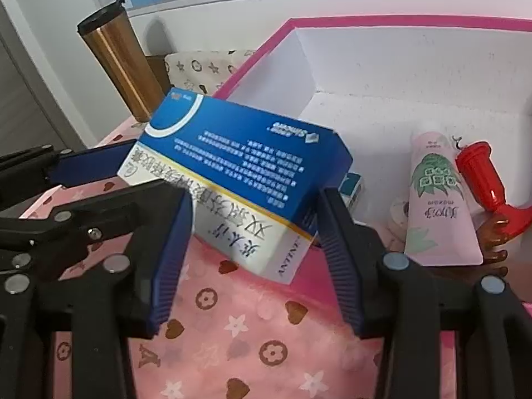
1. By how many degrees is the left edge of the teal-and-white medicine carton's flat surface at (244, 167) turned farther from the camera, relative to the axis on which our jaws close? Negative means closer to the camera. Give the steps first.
Normal (right, down, forward): [-0.45, -0.32, -0.83]
Line between the fingertips: [1.00, 0.00, 0.04]
Result: 29
